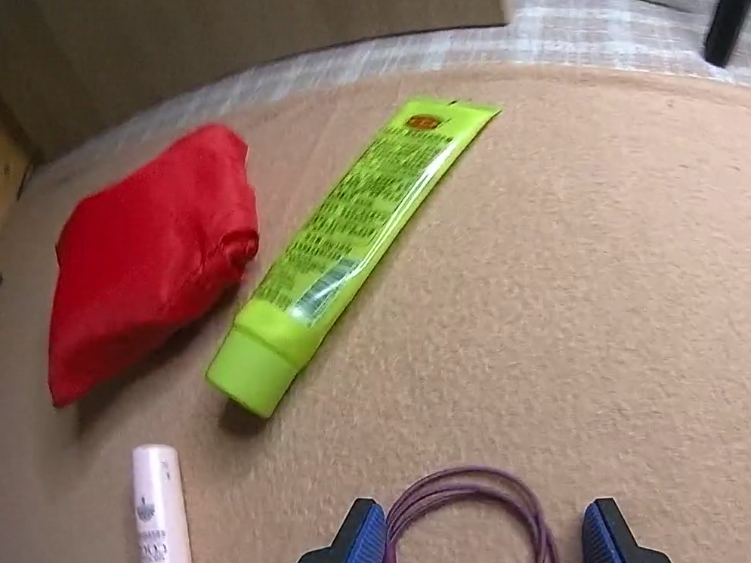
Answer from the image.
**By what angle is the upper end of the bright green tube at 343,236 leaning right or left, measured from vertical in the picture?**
37 degrees right

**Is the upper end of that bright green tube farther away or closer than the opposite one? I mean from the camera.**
farther away

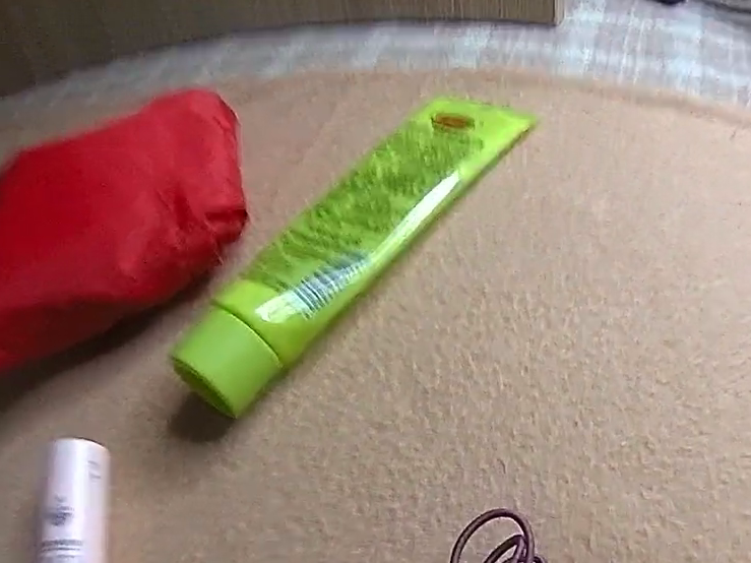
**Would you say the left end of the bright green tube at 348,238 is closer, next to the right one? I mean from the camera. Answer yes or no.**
yes

